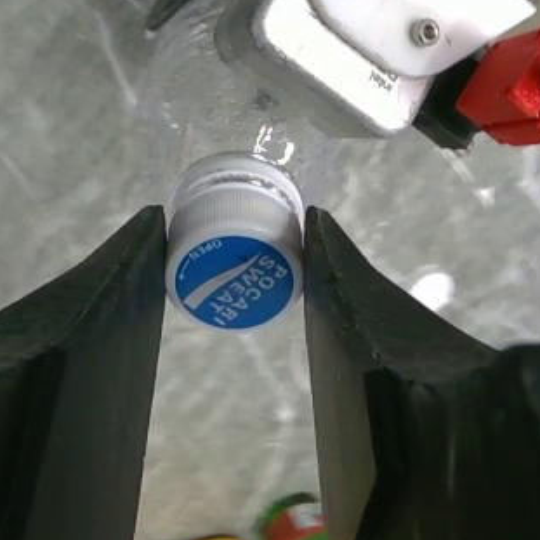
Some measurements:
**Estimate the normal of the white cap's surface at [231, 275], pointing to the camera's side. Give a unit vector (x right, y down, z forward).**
[0.04, 0.67, -0.74]

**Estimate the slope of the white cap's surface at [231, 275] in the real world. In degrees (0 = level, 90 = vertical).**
21°

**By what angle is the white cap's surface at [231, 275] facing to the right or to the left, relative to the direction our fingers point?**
2° right

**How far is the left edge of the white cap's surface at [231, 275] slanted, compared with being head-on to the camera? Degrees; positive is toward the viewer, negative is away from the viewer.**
0

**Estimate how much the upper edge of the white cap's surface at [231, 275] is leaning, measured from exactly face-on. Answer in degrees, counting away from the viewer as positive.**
-43

